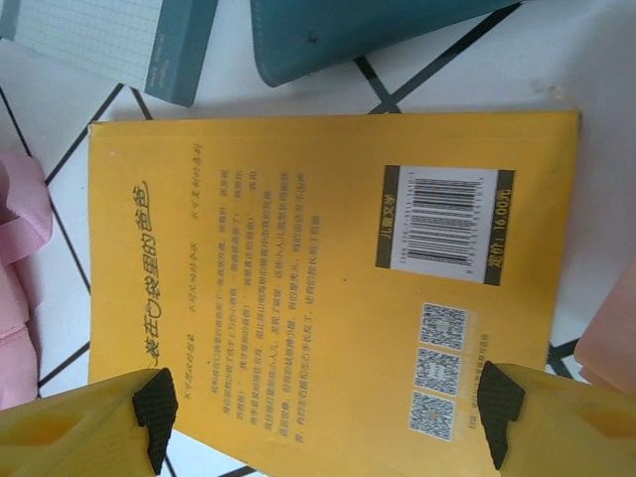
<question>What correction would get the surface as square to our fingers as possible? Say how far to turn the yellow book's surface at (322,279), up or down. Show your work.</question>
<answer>Normal (right, down, forward): (-0.45, 0.08, -0.89)
Fingers: (0.00, -0.44, 0.90)
Result: Turn it 22 degrees down.</answer>
